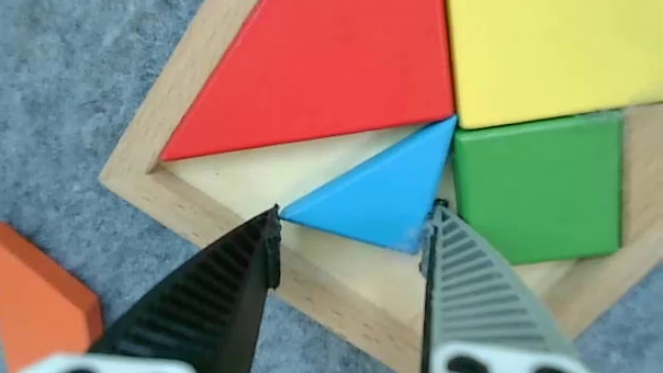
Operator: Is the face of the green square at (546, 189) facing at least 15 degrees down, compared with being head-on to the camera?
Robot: Yes
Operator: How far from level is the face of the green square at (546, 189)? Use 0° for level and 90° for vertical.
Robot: 1 degree
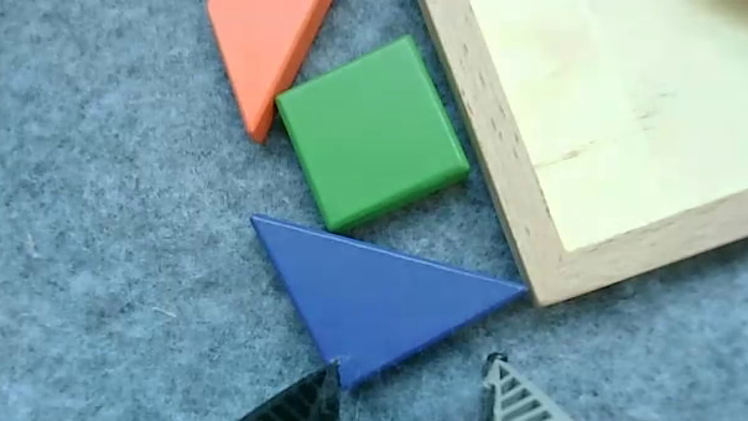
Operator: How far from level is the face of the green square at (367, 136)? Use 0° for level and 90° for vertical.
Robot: 2 degrees
